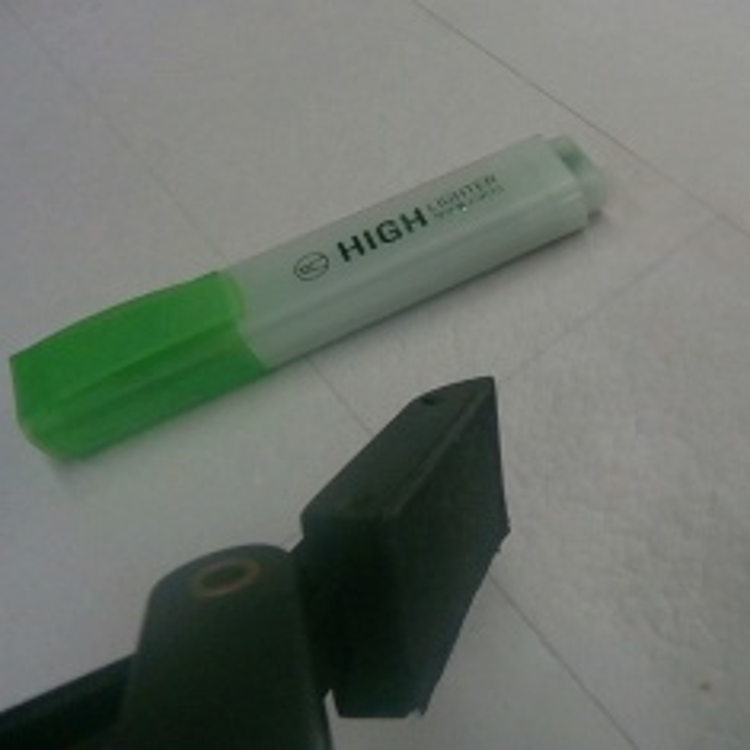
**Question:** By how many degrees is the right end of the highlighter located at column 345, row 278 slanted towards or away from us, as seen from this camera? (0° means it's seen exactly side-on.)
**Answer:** 2° towards us

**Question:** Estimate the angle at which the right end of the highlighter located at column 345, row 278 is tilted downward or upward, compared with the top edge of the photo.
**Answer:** 24° upward

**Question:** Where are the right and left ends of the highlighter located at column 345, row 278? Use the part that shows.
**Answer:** column 596, row 168 and column 15, row 421

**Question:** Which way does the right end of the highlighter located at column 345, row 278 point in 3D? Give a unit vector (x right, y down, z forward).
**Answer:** x=0.88, y=-0.46, z=-0.06

